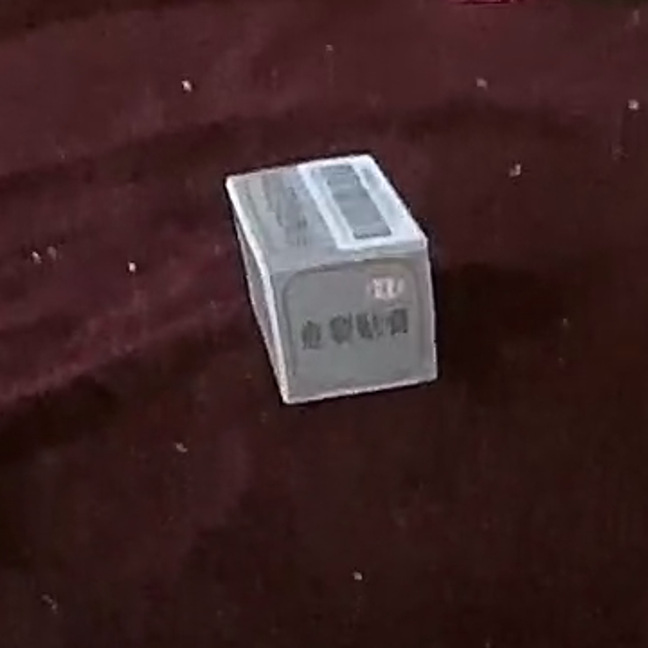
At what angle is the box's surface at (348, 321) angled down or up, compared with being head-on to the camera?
Down by 30°.
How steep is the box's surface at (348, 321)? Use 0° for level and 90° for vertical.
89°.
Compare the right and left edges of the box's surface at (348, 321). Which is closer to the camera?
Left.
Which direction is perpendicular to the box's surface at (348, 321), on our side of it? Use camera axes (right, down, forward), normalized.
[0.19, 0.50, -0.85]
